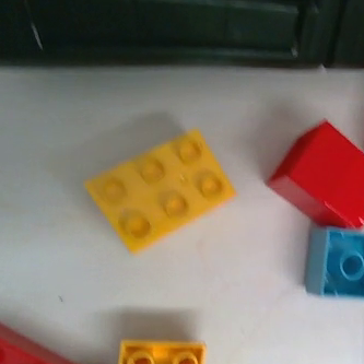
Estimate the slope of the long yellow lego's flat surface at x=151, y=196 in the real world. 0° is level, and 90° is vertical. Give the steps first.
Normal (right, down, forward): x=0.12, y=-0.13, z=-0.98
Up: x=0.10, y=-0.14, z=-0.98
Result: 2 degrees
